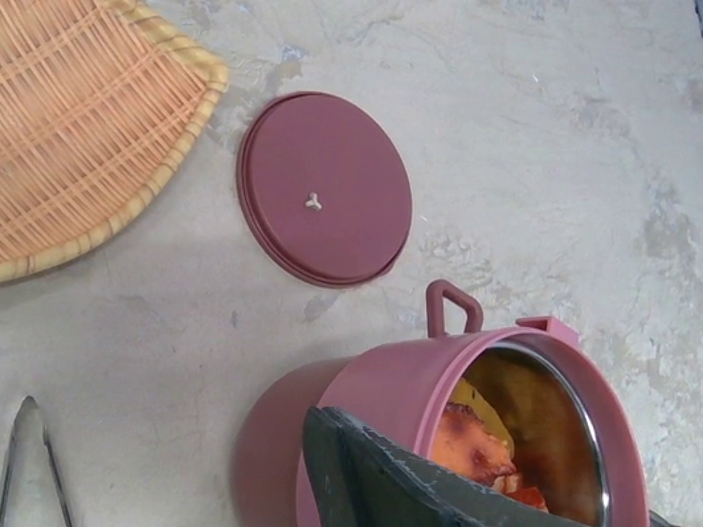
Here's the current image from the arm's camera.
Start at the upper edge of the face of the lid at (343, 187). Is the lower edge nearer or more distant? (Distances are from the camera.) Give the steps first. Normal (right, down, forward): x=0.61, y=-0.24, z=-0.76
Result: Nearer
